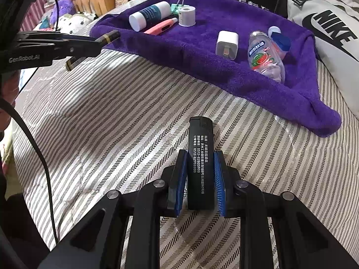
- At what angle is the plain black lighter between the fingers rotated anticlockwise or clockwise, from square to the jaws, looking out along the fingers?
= 2° anticlockwise.
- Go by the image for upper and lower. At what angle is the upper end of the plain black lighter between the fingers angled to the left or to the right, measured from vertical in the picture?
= 1° left.
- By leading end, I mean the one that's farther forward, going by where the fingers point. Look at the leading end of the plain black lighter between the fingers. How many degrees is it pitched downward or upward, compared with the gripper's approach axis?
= 48° up.
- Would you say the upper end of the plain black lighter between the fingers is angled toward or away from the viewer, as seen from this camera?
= Away.
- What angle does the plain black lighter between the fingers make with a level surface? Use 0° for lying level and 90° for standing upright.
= 3°.
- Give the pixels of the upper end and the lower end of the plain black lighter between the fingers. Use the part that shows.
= (x=199, y=116) and (x=201, y=209)
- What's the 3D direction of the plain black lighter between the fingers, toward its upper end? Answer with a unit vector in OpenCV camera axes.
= [0.04, -0.94, 0.35]
